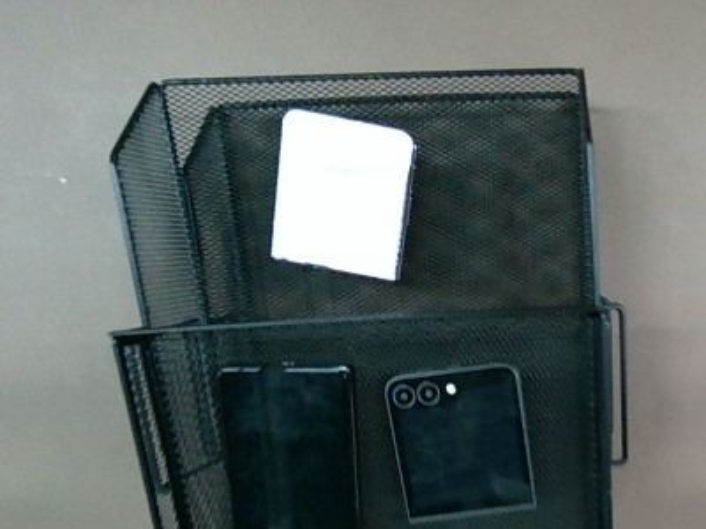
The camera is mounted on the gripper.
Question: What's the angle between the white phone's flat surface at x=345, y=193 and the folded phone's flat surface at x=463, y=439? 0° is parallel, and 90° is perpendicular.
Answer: 6°

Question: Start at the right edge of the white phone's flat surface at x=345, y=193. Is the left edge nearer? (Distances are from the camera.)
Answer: no

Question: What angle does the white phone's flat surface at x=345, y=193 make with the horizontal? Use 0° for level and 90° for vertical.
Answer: 7°

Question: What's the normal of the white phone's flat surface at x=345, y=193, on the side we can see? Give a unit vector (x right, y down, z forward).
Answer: (-0.22, 0.14, -0.96)

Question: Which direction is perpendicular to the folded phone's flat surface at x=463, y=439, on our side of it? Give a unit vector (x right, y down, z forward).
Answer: (-0.21, 0.04, -0.98)

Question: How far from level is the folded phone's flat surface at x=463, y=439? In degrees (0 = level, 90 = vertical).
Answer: 3°

